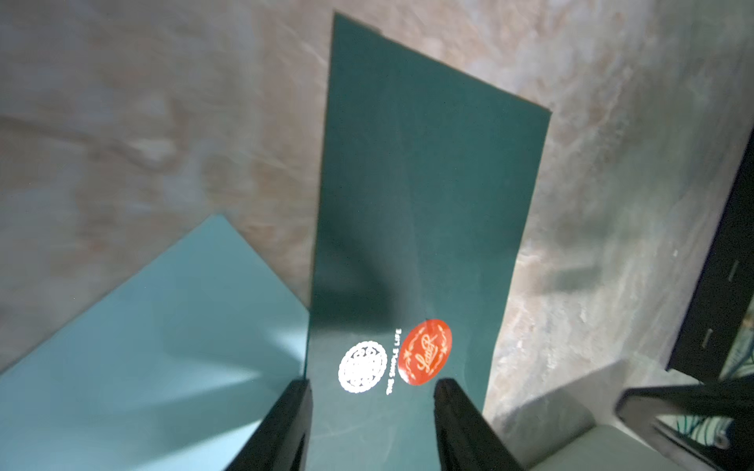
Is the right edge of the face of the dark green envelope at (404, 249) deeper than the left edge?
Yep

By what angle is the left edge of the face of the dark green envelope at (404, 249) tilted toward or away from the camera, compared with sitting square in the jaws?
28 degrees toward the camera

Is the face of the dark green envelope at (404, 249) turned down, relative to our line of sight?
Yep

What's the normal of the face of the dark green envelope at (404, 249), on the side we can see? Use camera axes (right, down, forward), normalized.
(0.48, 0.23, -0.85)

